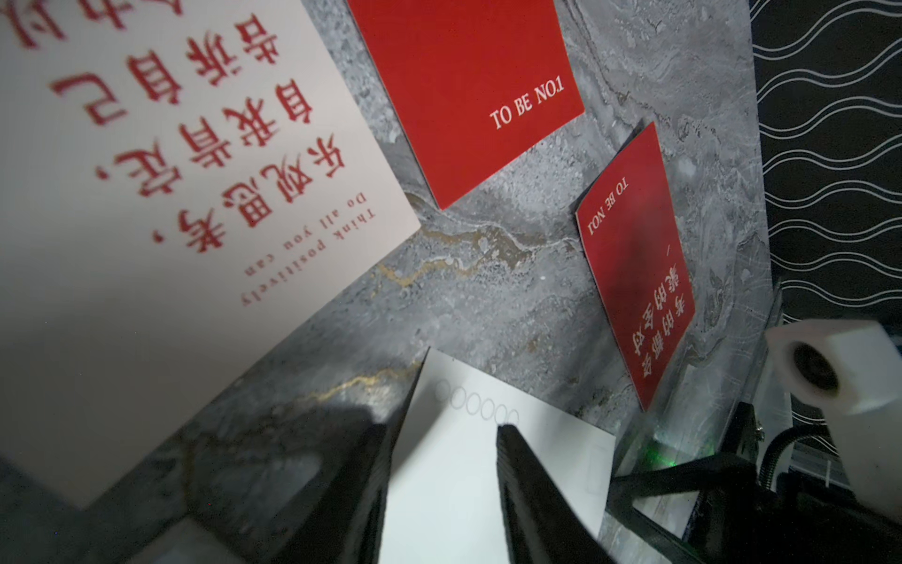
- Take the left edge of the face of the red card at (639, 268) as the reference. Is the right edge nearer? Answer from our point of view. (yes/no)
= No.
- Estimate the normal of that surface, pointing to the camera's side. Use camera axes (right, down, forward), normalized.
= x=0.58, y=0.08, z=-0.81
